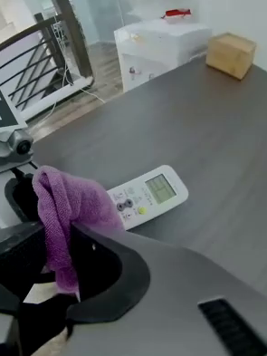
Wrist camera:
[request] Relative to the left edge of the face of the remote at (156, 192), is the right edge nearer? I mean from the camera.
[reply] No.
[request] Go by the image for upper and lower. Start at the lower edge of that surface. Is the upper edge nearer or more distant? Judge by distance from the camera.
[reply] More distant.
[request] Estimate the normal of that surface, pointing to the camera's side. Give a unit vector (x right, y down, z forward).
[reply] (0.33, -0.47, -0.82)
